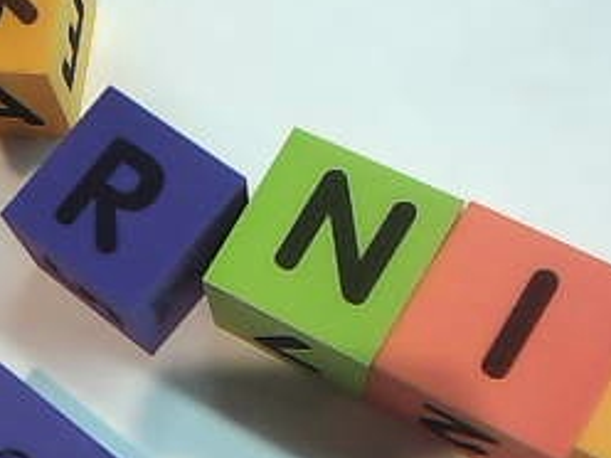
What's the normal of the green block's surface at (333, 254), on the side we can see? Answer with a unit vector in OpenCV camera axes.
[-0.01, -0.32, -0.95]
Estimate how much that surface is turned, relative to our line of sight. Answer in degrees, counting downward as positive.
-17
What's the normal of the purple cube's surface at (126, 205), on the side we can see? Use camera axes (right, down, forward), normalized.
[-0.01, -0.28, -0.96]
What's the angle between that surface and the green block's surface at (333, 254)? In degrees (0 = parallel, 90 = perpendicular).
2°.
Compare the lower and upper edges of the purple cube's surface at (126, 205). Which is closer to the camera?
The lower edge.
